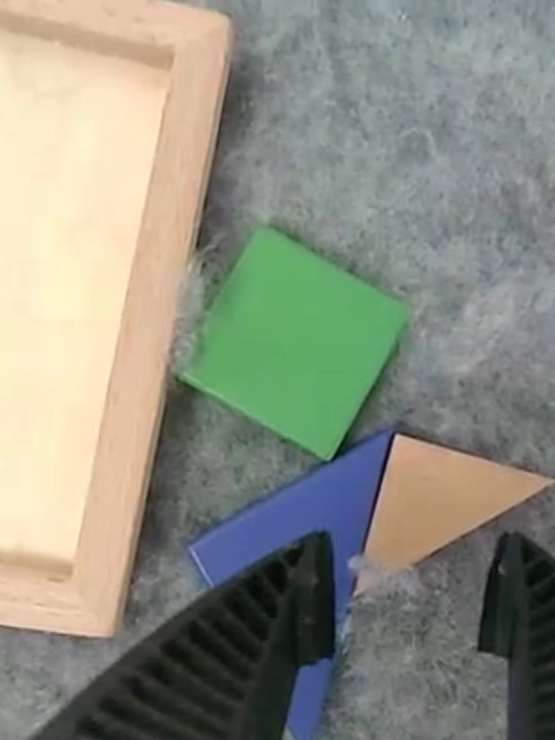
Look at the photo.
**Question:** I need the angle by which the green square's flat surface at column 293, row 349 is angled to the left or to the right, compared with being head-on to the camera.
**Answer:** Right by 2 degrees

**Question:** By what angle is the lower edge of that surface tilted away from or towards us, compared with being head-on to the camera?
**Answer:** Towards by 7 degrees

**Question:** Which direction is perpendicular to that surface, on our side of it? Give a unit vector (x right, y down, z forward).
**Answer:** x=0.01, y=-0.10, z=-0.99

